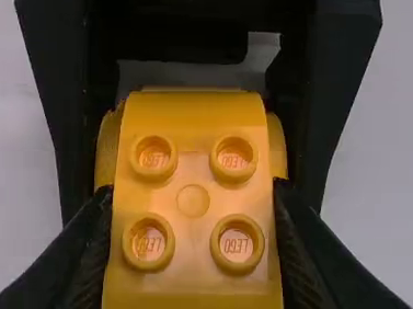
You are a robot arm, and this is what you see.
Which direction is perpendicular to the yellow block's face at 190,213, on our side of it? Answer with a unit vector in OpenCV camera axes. [0.05, -0.25, -0.97]
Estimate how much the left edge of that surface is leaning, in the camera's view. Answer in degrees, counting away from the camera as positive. -1
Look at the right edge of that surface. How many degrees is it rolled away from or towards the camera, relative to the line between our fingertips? 1 deg away
